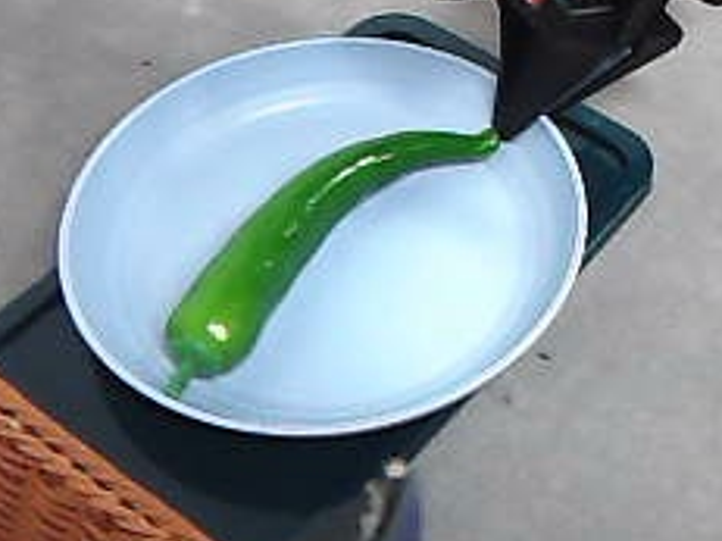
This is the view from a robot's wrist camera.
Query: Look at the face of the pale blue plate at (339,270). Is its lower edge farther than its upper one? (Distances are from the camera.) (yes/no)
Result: No
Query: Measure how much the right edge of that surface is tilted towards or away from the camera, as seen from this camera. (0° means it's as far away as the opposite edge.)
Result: Towards by 6°
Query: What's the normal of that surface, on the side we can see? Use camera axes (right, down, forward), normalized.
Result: x=-0.08, y=-0.59, z=-0.80
